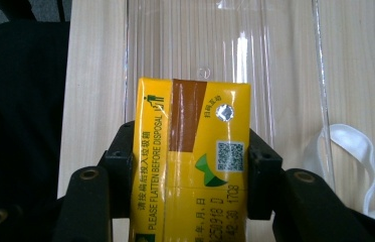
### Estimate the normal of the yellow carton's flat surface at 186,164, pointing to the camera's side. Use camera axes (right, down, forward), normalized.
x=0.11, y=-0.06, z=-0.99

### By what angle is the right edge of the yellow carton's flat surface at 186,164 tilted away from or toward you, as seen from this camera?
Away from me by 6 deg

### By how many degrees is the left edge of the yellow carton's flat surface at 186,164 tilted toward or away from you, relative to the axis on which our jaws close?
Away from me by 1 deg

